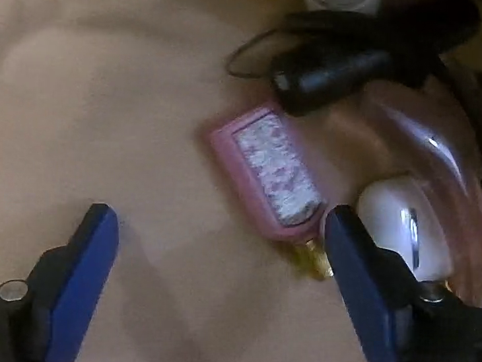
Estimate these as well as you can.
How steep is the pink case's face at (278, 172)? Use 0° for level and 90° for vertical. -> 3 degrees
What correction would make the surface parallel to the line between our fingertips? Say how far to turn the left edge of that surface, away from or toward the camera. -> turn it 5 degrees away from the camera
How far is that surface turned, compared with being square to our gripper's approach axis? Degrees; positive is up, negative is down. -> 18
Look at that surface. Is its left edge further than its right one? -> no
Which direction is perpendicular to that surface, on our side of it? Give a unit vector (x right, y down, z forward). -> (0.15, 0.15, -0.98)
